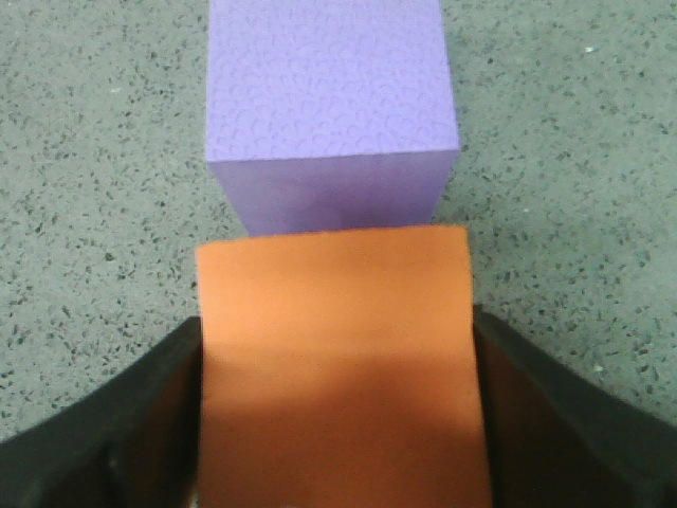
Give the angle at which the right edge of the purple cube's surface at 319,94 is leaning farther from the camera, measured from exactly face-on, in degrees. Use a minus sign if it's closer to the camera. -5
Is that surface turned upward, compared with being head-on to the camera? Yes.
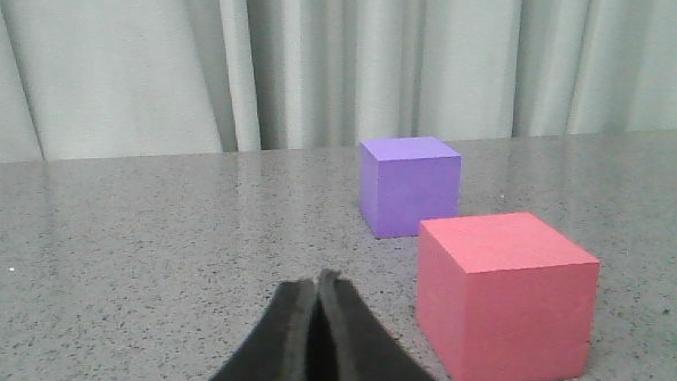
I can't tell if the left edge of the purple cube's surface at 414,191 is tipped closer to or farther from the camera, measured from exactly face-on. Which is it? Closer to the camera.
